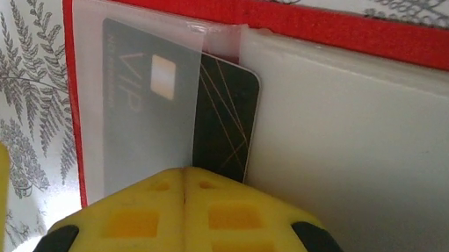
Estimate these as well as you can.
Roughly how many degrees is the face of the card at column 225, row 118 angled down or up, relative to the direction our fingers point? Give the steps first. Normal (right, down, forward): (-0.54, 0.39, -0.74)
Fingers: (-0.12, -0.60, 0.79)
Result: up by 8°
